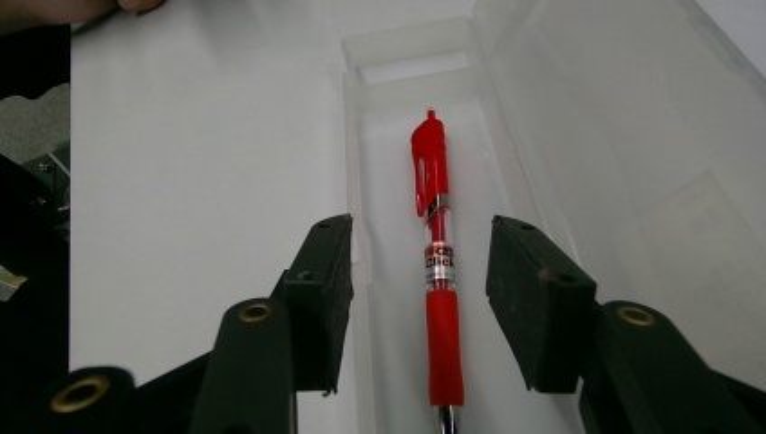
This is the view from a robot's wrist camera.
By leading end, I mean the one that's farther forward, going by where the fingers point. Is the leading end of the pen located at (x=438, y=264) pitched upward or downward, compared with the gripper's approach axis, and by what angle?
40° upward
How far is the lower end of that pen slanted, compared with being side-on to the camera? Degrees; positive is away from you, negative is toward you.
-29
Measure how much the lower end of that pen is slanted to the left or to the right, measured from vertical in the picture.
5° to the right
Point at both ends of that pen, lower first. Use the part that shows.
(x=451, y=433) and (x=425, y=111)
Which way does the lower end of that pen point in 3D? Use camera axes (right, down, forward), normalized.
x=0.00, y=0.85, z=-0.53
